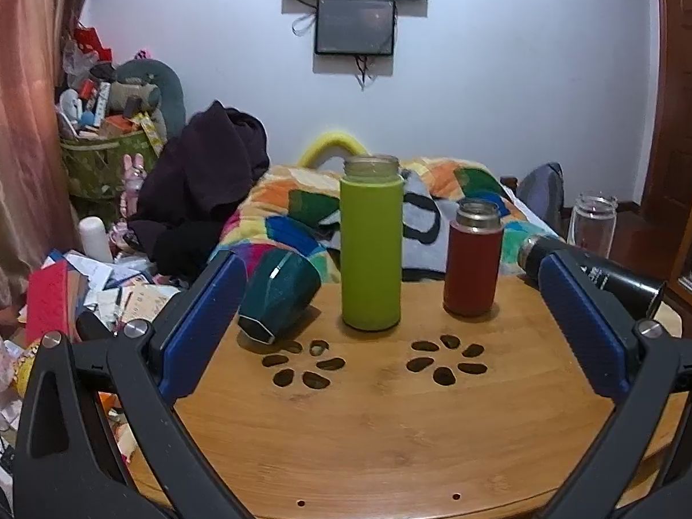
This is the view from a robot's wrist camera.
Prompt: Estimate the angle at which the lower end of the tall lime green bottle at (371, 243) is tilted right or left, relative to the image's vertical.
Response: Left by 1 deg

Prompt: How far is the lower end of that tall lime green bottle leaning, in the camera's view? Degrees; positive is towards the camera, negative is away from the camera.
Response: -24

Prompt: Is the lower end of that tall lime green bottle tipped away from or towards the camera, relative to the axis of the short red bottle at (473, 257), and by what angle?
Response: Away by 2 deg

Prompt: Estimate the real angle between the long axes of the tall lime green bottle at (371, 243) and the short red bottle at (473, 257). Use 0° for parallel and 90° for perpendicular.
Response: 3 deg

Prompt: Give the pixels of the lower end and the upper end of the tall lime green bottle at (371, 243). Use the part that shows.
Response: (370, 331) and (372, 155)

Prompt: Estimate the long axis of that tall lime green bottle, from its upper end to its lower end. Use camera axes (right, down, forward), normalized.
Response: (0.01, 0.90, 0.43)

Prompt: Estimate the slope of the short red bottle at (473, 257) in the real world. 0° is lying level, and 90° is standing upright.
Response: 86 deg

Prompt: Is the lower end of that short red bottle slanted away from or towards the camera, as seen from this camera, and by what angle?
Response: Away by 22 deg

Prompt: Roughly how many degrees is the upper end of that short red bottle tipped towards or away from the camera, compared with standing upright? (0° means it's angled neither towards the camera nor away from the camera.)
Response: Away by 4 deg

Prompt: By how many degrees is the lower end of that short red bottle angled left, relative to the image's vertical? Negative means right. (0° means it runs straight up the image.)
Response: 8

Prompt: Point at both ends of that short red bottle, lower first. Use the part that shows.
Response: (464, 316) and (481, 198)

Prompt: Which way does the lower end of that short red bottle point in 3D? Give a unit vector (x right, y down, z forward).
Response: (-0.03, 0.92, 0.40)

